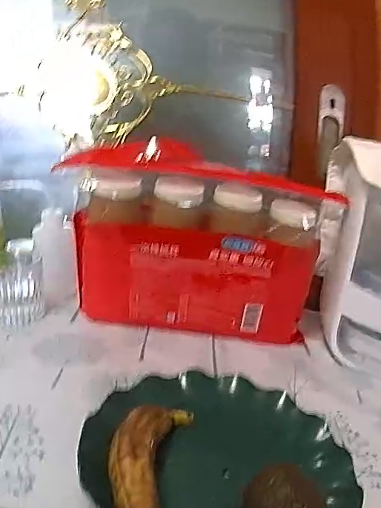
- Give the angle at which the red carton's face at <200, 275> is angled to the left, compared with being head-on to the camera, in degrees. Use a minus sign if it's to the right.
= -4
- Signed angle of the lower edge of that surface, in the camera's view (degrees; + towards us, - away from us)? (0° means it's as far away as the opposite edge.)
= -28
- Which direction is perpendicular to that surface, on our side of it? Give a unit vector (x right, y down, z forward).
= x=0.05, y=0.42, z=-0.91
